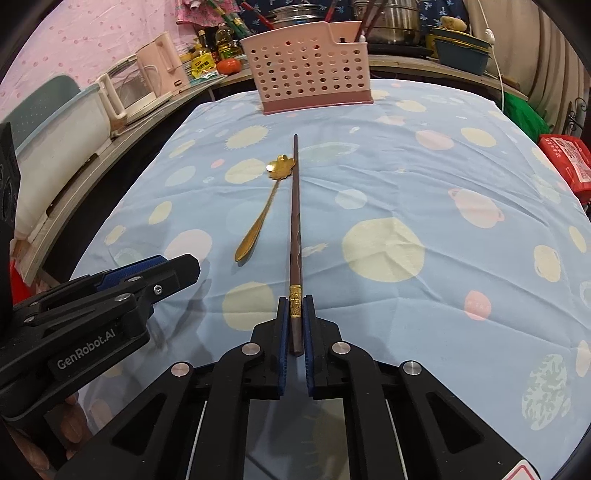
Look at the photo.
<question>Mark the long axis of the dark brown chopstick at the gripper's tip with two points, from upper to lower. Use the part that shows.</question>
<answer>x=295, y=134 and x=296, y=356</answer>
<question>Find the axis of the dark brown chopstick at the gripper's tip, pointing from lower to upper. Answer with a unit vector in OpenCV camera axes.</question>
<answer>(0.00, -0.76, 0.65)</answer>
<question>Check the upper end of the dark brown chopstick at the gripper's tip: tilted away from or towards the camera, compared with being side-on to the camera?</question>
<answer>away</answer>
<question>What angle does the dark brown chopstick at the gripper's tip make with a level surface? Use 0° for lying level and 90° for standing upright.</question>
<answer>1°</answer>
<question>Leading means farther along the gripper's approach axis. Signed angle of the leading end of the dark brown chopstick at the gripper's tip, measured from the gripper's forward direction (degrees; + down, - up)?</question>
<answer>-37</answer>
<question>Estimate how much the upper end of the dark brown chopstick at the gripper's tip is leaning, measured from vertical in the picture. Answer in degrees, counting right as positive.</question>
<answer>0</answer>
